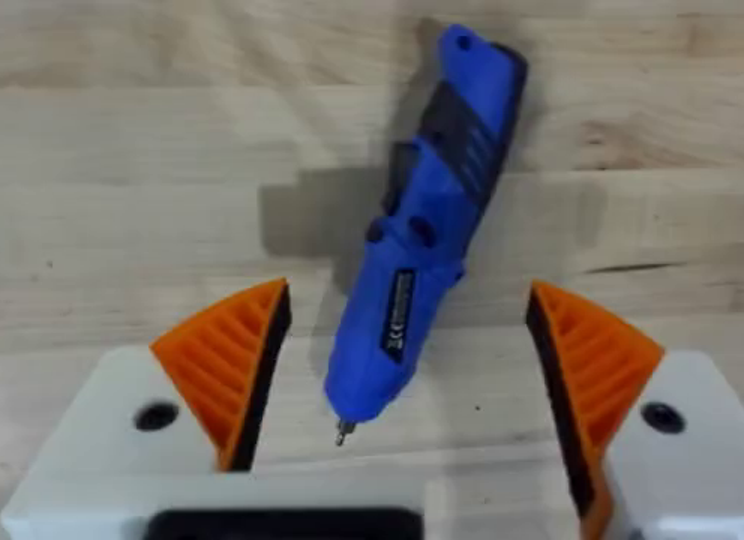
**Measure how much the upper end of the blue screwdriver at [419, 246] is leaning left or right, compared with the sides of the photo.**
Right by 22 degrees.

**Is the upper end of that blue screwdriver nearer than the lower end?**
Yes.

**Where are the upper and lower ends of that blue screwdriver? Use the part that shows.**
[502, 41] and [338, 444]

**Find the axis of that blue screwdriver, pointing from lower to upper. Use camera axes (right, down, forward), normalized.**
x=0.35, y=-0.91, z=-0.22

